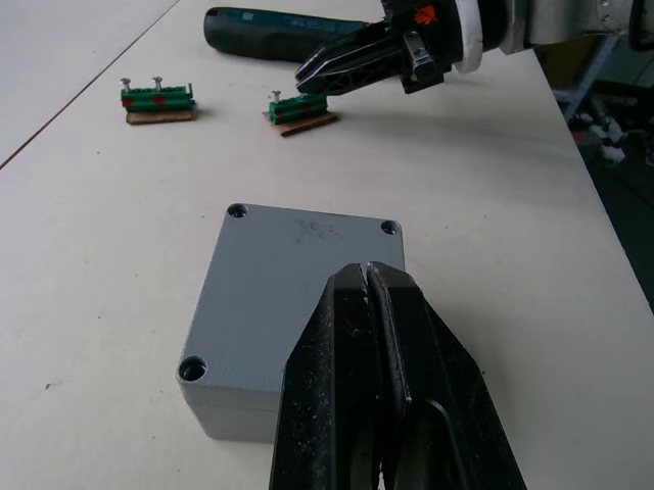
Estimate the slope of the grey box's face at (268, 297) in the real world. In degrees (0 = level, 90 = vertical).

1°

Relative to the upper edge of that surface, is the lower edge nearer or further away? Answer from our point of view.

Nearer

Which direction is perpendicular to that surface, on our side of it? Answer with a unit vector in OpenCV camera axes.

[0.09, -0.65, -0.76]

